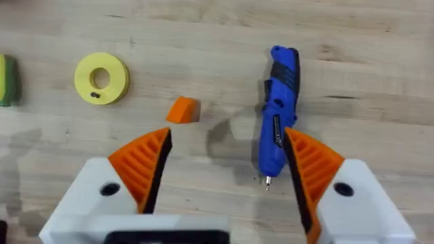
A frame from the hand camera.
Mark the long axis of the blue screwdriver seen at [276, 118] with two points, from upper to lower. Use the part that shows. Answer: [288, 46] and [264, 189]
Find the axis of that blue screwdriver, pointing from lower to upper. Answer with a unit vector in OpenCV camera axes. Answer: (0.17, -0.99, 0.01)
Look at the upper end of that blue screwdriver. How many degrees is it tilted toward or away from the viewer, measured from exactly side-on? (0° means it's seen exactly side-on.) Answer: away from the viewer by 4 deg
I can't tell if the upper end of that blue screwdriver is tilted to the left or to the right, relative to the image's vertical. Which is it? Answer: to the right
